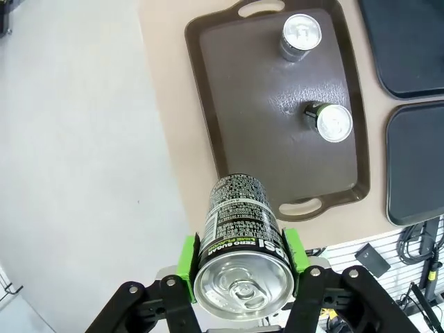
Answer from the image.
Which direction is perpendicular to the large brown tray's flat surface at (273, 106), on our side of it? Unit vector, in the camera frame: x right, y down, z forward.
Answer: (-0.15, 0.29, -0.95)
